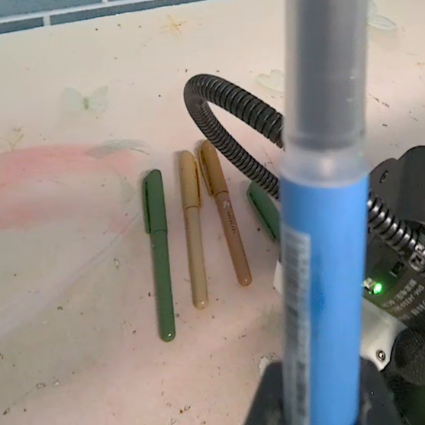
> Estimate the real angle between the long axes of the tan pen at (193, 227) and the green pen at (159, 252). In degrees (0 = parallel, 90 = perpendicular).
3 degrees
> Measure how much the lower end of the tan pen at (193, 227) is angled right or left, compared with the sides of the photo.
right by 5 degrees
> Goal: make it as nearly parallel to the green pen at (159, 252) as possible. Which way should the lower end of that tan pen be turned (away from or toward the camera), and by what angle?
turn it toward the camera by 2 degrees
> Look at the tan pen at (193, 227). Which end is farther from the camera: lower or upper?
the upper end
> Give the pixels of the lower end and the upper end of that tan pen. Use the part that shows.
(201, 308) and (186, 150)
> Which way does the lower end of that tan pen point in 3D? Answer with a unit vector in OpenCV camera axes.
[0.13, 0.87, -0.48]
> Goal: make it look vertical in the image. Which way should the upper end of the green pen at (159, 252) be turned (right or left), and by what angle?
turn it right by 6 degrees
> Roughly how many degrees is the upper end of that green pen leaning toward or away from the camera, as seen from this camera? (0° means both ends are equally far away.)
away from the camera by 29 degrees
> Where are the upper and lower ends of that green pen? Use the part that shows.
(151, 170) and (168, 341)
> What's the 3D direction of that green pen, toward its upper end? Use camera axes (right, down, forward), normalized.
[-0.18, -0.84, 0.51]
